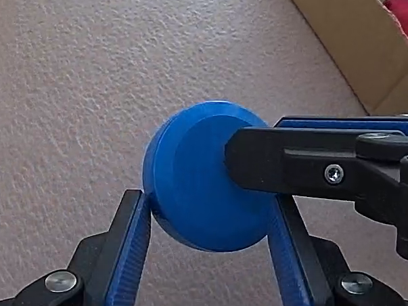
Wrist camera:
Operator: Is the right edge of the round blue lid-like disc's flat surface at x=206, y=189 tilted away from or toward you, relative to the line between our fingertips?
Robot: Away from me
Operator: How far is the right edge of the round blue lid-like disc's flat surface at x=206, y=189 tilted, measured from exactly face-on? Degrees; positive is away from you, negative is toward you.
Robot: 12
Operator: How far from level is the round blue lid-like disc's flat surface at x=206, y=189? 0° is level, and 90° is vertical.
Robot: 15 degrees
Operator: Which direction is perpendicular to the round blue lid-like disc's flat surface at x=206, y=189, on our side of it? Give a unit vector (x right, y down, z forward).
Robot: (0.20, -0.20, -0.96)
